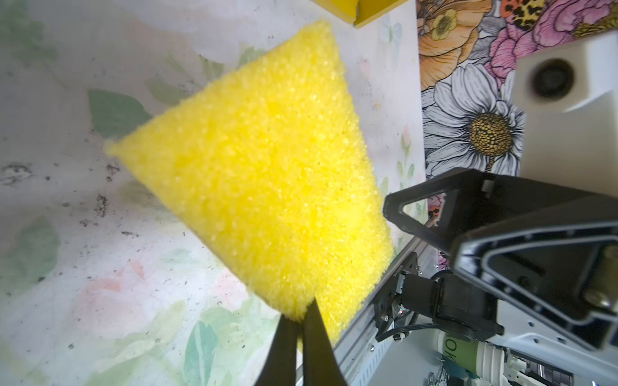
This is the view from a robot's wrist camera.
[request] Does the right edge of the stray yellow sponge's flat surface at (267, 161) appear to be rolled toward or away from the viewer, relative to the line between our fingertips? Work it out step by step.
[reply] Normal (right, down, forward): (0.67, 0.15, -0.73)
Line between the fingertips: (1.00, 0.00, 0.05)
Result: Away from the viewer.
